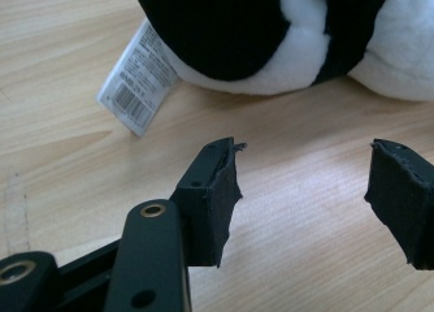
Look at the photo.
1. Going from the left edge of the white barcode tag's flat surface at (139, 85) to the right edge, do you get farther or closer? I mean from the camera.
farther
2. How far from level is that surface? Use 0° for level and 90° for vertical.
72 deg
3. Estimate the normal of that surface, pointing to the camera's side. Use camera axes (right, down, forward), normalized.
[0.82, 0.18, -0.54]
